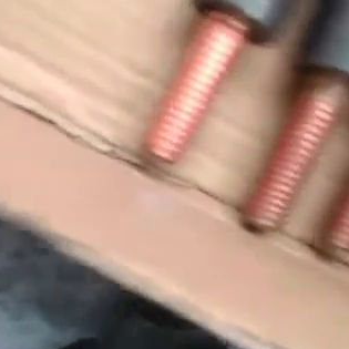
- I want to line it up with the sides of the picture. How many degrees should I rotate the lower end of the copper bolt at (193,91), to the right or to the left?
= Turn it 27° right.
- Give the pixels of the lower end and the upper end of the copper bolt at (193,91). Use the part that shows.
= (158,159) and (232,15)
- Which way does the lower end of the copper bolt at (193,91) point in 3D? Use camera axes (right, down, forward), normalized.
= (-0.47, 0.88, 0.04)
